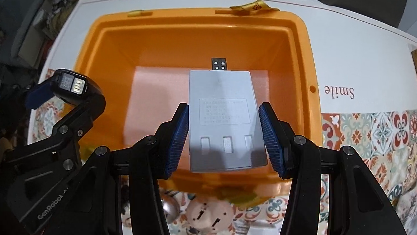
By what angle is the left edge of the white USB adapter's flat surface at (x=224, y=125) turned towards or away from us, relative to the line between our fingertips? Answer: 3° towards.
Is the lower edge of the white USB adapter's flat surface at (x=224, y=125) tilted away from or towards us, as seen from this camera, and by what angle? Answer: 10° towards.
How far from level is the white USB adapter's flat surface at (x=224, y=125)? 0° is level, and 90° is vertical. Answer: 7°.
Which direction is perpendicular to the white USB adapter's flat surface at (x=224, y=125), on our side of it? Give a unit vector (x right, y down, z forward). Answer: x=-0.03, y=-0.22, z=-0.97
